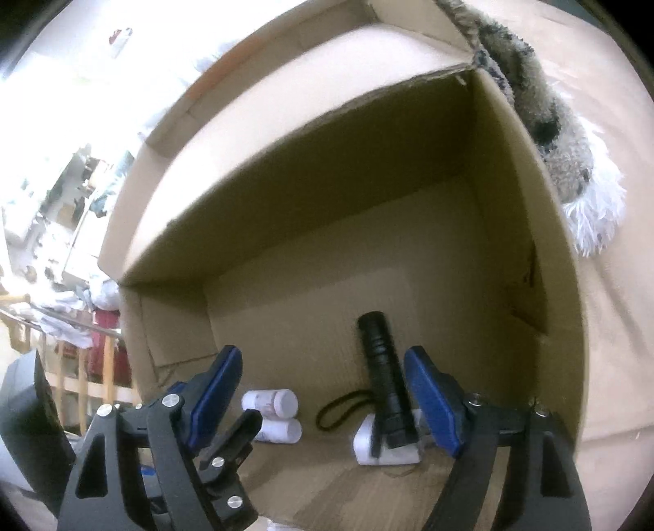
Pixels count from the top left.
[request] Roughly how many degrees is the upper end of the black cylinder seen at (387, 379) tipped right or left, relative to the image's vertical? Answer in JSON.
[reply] {"direction": "left", "degrees": 13}
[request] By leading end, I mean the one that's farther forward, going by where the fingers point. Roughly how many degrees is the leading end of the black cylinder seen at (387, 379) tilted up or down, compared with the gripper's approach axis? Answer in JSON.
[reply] {"direction": "up", "degrees": 42}
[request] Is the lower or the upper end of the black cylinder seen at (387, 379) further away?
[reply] the upper end
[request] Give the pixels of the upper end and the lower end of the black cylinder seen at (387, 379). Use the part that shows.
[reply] (370, 312) and (401, 446)
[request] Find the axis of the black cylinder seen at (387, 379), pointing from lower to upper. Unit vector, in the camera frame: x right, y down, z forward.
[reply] [-0.16, -0.79, 0.59]
